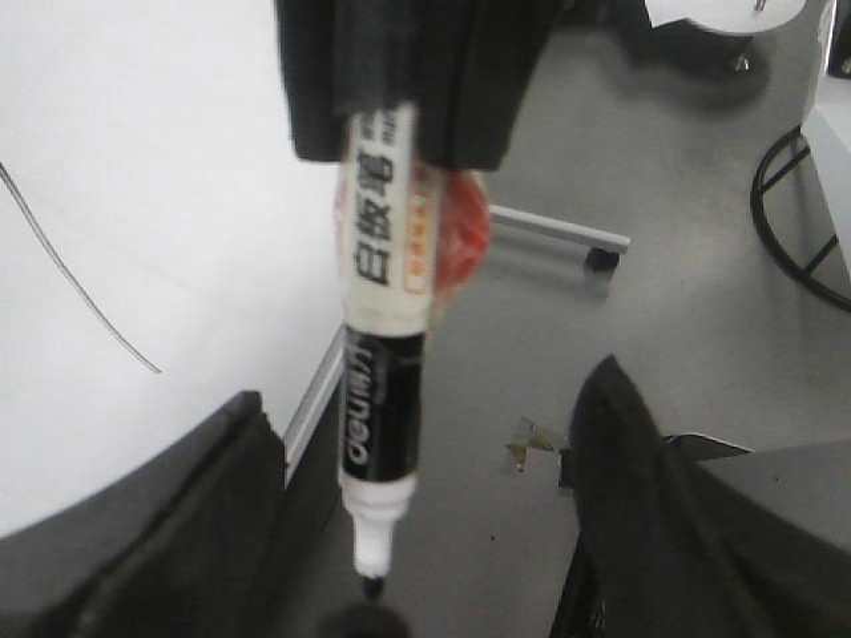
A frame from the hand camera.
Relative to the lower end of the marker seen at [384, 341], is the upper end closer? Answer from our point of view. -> Yep
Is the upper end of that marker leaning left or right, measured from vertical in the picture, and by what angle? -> 1° right
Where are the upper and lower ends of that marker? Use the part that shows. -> [389, 102] and [378, 597]
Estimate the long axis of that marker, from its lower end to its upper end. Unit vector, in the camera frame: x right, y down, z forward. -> x=0.04, y=-0.94, z=-0.35
